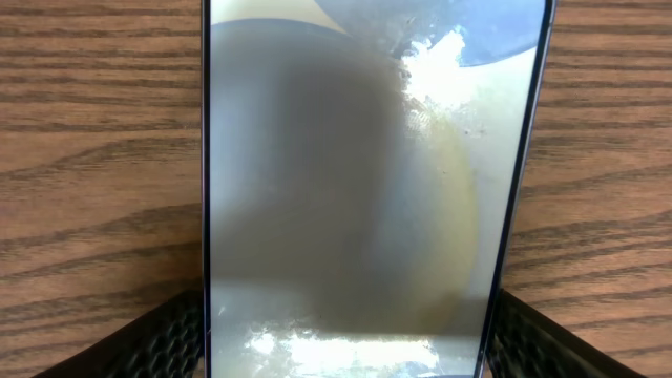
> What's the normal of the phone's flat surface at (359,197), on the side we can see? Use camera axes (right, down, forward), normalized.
(0.01, 0.22, -0.98)
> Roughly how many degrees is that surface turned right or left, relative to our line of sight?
4 degrees right.
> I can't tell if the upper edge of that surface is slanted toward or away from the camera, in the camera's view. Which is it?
Toward.
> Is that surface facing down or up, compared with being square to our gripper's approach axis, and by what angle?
13 degrees up.
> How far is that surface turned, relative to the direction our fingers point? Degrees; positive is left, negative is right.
-1
